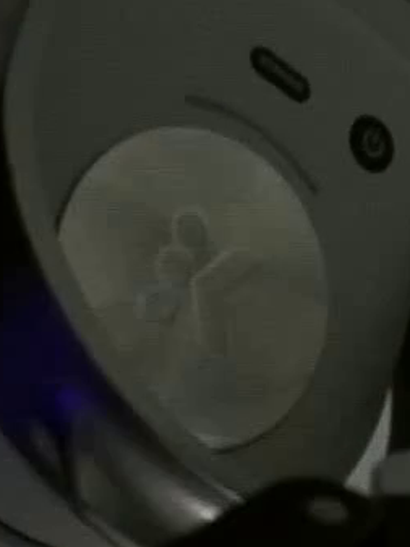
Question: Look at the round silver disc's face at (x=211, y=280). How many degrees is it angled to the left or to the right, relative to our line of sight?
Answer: right by 30°

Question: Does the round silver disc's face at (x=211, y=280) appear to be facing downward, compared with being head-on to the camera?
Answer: no

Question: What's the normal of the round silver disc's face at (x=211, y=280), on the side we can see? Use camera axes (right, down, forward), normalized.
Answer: (0.49, -0.14, -0.86)

